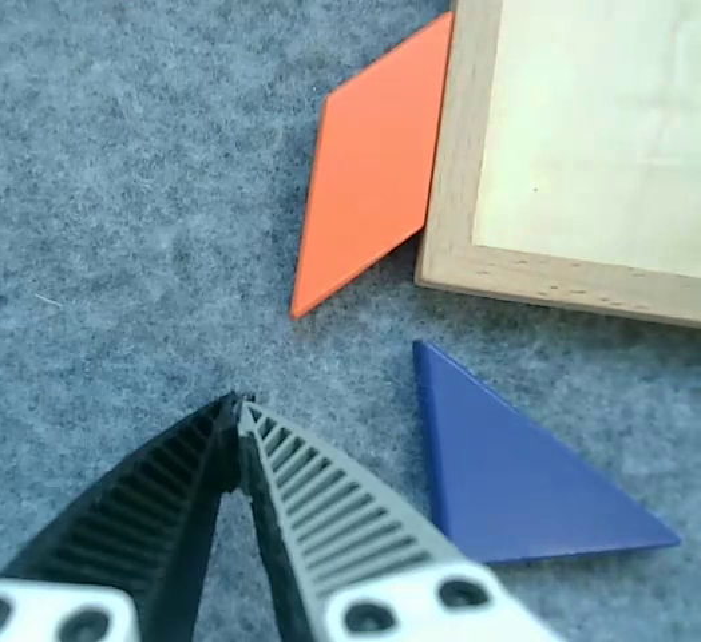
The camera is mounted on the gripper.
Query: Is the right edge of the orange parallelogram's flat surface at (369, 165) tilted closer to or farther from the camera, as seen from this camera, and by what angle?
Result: 8 degrees farther from the camera
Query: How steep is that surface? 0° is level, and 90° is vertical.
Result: 0 degrees
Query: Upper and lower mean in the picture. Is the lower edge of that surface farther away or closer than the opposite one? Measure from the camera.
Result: closer
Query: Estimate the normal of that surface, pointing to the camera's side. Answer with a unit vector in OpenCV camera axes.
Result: [0.11, -0.08, -0.99]
